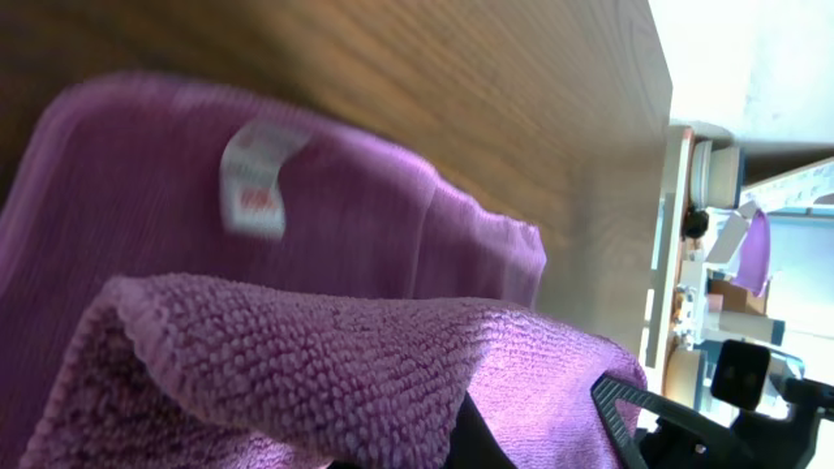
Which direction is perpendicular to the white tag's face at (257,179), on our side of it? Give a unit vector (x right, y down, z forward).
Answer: [0.80, 0.10, -0.59]
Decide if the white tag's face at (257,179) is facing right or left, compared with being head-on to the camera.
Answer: right
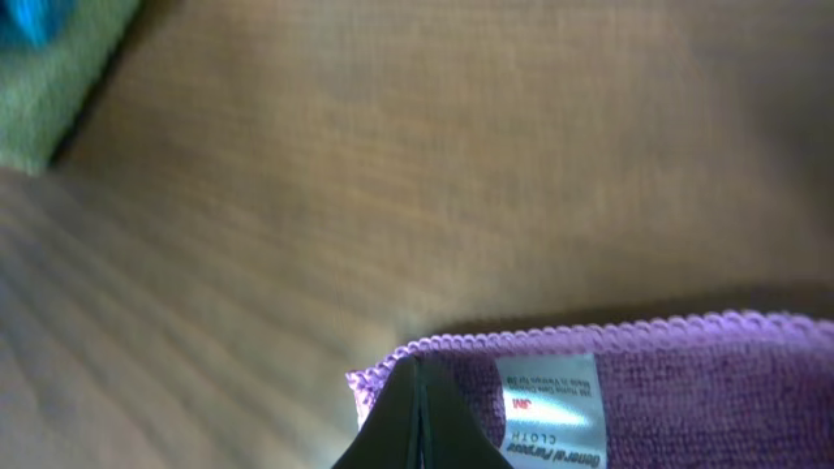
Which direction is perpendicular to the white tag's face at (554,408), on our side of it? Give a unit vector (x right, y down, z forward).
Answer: [-0.36, -0.23, -0.91]
